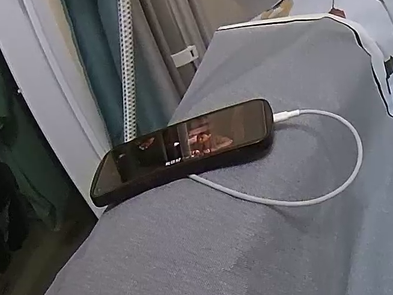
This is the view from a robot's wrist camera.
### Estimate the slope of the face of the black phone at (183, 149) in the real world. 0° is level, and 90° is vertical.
8 degrees

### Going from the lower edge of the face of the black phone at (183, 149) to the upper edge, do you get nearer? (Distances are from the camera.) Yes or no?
No

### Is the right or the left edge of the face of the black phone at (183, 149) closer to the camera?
Right

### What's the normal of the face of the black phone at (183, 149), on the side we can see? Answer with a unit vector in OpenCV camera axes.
(-0.34, -0.80, -0.49)

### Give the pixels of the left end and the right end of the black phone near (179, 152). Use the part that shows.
(89, 192) and (274, 118)

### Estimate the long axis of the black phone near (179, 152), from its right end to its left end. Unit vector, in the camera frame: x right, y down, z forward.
(-0.94, 0.31, 0.15)

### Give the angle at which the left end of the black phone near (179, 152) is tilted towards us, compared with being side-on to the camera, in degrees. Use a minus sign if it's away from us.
-11

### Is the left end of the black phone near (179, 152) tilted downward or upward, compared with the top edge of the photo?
Down

